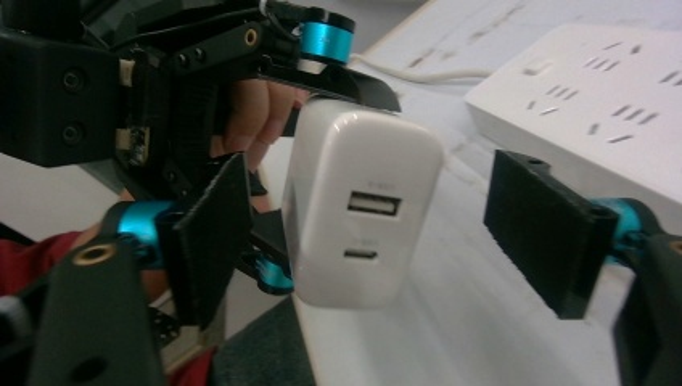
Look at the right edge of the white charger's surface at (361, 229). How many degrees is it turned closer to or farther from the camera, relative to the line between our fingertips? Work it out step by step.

Normal (right, down, forward): (0.09, 0.29, -0.95)
Line between the fingertips: (1.00, 0.01, 0.01)
Result: farther by 5°

